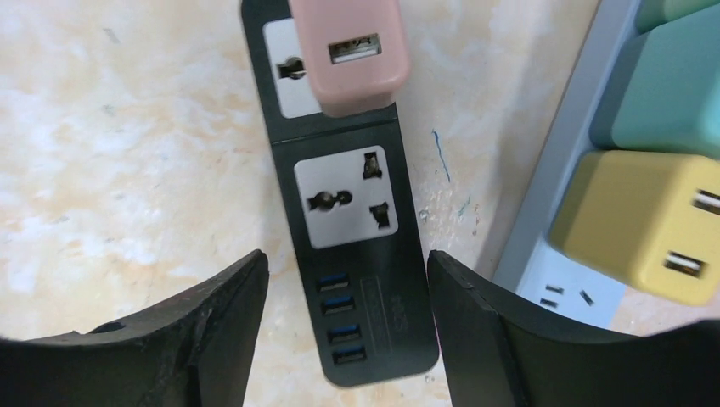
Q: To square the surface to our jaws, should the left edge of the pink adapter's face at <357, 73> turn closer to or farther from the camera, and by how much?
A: 0 deg
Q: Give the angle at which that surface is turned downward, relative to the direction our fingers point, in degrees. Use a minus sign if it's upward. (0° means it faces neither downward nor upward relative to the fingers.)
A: -40
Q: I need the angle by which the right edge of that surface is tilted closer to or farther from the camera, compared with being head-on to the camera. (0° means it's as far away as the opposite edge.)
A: 0 deg
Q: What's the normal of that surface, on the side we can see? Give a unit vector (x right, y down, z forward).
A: [0.01, 0.16, -0.99]
